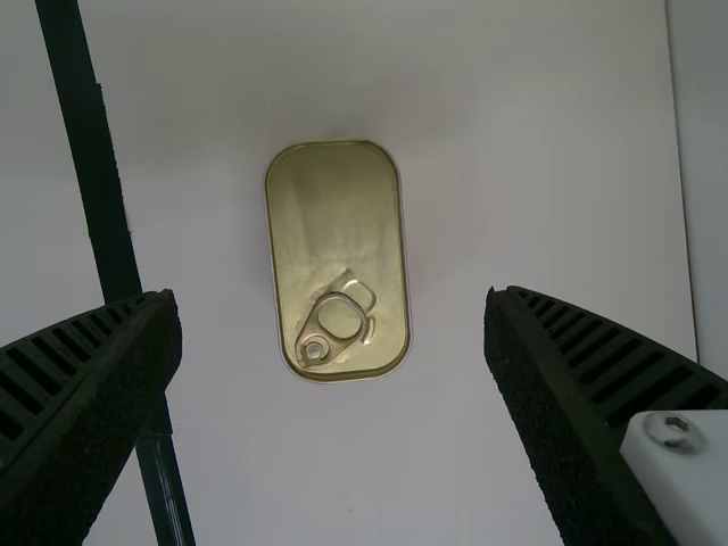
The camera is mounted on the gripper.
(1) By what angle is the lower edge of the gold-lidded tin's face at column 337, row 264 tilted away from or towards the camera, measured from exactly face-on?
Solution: 6 deg away
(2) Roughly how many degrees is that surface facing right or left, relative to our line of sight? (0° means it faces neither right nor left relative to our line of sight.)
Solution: 2 deg right
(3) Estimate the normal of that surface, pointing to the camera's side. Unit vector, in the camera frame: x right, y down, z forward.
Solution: (0.09, 0.12, -0.99)
